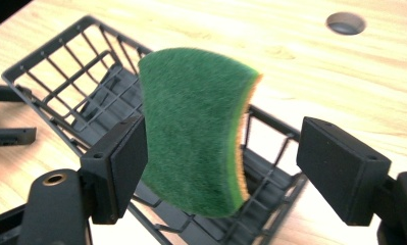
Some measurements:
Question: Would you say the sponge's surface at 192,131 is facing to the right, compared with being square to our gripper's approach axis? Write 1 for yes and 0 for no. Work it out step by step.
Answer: Normal (right, down, forward): (-0.47, 0.16, -0.87)
Fingers: (0.00, -0.31, 0.95)
Result: 0

